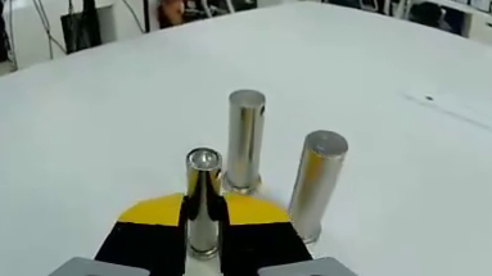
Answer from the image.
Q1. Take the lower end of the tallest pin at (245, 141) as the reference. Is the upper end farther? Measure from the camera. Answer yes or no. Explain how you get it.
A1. Ends: upper (250, 89); lower (239, 192)
Axis, lower to upper (right, down, forward): x=0.08, y=-0.80, z=-0.59
Result: No.

